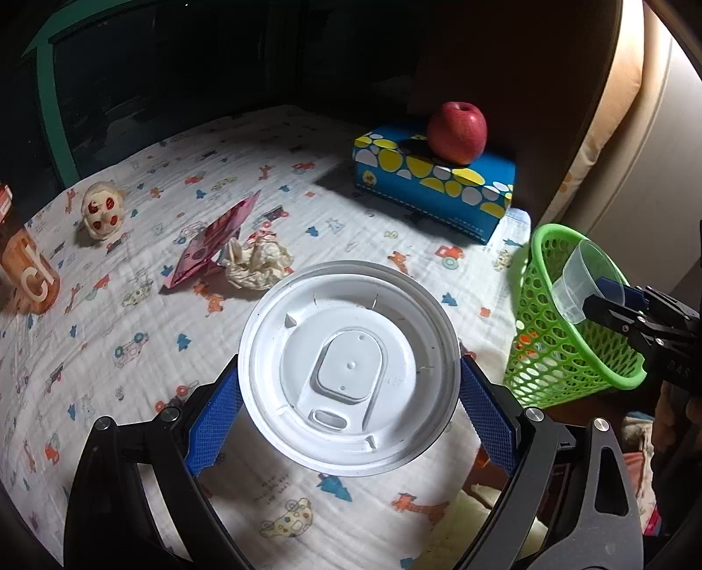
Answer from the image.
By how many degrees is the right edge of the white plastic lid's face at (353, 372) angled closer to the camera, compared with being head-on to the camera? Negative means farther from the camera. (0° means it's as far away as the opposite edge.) -3
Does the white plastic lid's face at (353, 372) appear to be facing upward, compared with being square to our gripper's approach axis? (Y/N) Y
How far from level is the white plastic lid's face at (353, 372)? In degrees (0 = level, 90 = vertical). 8 deg
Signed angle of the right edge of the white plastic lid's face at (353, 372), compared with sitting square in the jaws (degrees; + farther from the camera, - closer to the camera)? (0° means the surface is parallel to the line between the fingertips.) 2
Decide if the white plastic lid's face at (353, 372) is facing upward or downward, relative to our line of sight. Up
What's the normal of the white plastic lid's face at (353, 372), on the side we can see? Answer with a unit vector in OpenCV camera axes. [0.05, -0.49, -0.87]
